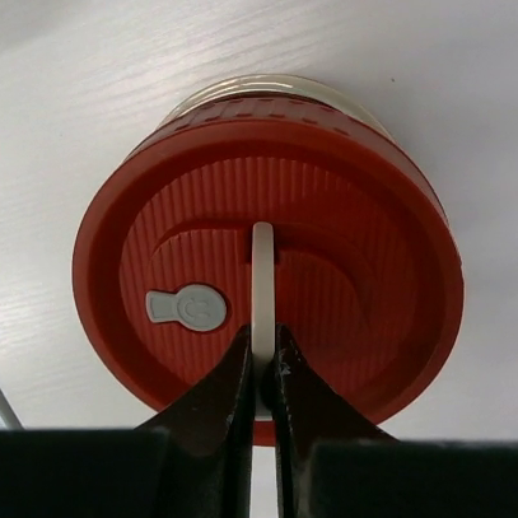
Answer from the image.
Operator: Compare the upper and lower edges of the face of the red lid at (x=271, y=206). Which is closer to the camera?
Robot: upper
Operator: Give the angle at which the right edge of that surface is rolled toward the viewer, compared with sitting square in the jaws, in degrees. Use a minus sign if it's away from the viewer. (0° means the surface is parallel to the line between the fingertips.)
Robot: 1
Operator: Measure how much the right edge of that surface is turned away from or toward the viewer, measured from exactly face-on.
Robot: 1° toward
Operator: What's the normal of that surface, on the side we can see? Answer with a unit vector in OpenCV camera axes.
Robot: (-0.03, 0.46, -0.89)
